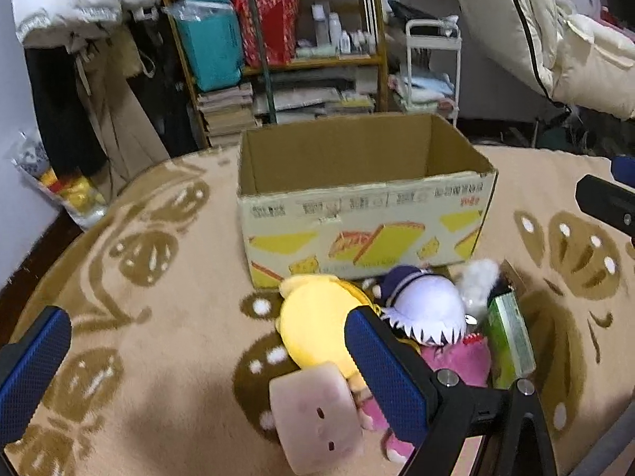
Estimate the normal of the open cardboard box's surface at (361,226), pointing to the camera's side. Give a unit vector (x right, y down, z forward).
x=0.15, y=0.69, z=-0.71
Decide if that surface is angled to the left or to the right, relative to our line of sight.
right
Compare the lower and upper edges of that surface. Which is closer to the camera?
upper
